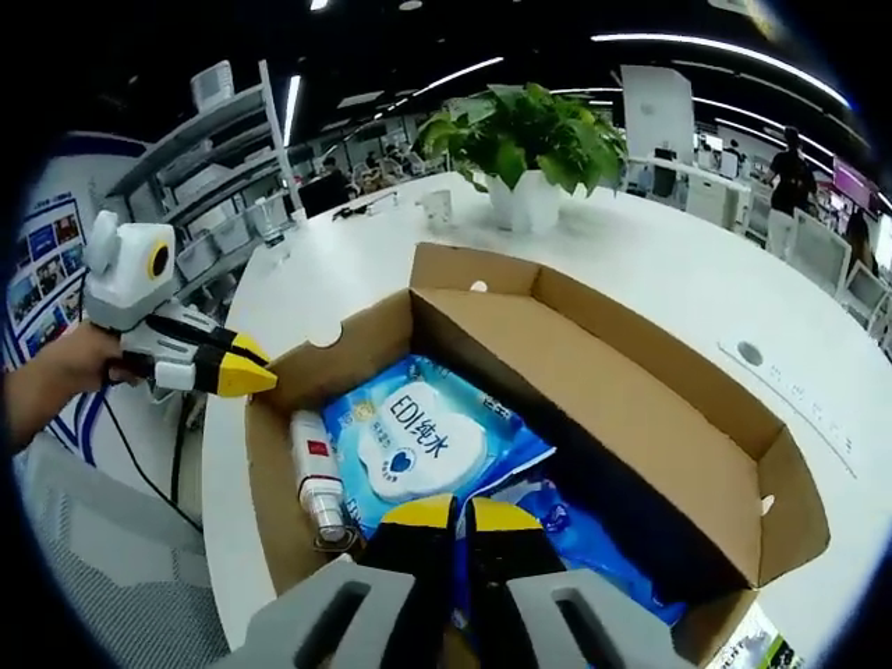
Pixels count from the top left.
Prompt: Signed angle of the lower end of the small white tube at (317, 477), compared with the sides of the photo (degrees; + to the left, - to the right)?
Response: -12

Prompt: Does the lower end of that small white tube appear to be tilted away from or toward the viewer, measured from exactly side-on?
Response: toward

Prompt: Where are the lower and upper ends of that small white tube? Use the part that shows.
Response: (334, 543) and (305, 410)

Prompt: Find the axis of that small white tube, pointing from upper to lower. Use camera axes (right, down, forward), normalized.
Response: x=0.42, y=0.54, z=-0.73

